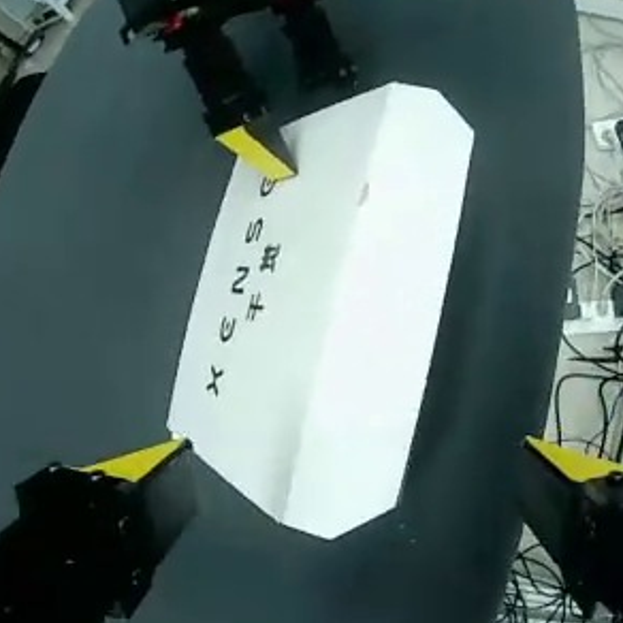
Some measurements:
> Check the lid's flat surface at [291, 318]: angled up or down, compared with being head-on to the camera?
up
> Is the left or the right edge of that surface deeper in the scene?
left
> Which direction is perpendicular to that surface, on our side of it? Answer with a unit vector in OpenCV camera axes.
[-0.76, -0.24, -0.61]
